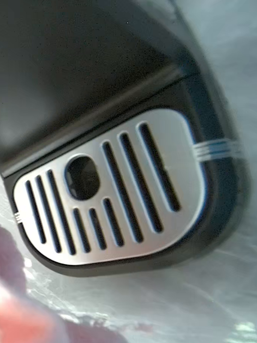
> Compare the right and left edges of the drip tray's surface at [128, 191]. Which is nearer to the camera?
right
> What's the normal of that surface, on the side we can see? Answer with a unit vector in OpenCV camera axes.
[-0.32, -0.04, -0.95]
